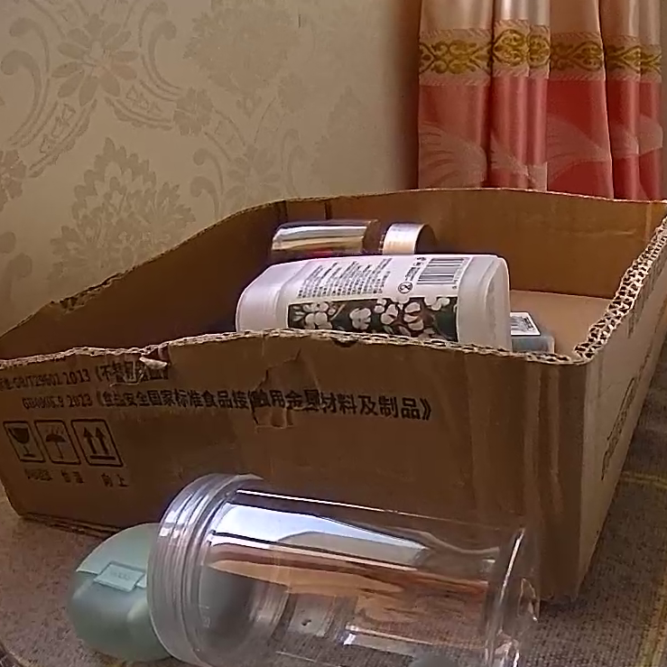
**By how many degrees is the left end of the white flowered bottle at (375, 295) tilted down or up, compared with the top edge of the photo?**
1 degree up

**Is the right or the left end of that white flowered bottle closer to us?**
right

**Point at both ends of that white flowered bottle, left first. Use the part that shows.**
(236, 297) and (514, 301)

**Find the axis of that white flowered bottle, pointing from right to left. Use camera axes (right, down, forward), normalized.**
(-0.90, -0.04, 0.43)

